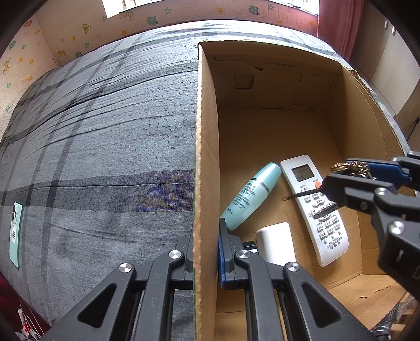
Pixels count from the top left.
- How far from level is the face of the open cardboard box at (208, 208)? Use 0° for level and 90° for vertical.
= 77°
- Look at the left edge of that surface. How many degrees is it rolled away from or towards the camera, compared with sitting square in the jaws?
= towards by 72°
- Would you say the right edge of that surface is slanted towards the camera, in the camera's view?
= no
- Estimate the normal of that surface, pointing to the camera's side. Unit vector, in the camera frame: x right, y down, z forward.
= x=0.96, y=-0.13, z=-0.25
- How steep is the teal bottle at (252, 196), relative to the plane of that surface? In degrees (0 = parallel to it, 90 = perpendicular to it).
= 44°
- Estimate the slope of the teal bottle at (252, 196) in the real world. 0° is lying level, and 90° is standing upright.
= 4°
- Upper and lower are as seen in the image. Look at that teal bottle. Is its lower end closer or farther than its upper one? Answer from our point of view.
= closer
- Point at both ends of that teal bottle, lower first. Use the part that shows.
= (225, 226) and (278, 164)
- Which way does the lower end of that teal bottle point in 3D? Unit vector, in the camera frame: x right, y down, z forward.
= x=-0.69, y=0.69, z=-0.23
